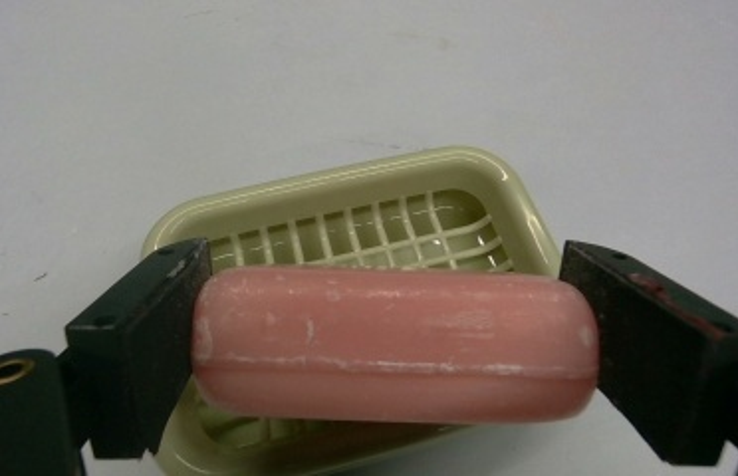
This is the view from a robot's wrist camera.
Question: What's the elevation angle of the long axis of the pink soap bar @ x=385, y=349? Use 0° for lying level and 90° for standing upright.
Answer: 0°

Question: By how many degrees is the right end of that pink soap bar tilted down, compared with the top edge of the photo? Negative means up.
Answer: 5

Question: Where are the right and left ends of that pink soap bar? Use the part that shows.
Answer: x=599, y=368 and x=192, y=331

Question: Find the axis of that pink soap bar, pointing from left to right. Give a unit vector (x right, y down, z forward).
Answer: (1.00, 0.08, 0.03)

